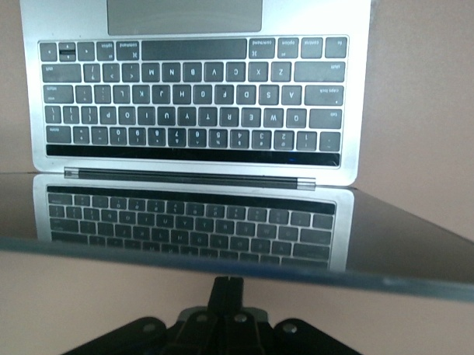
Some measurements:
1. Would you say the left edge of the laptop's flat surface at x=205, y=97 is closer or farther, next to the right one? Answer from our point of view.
Farther
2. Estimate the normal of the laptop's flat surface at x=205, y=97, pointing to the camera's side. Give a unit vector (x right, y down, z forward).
x=-0.19, y=0.12, z=-0.97
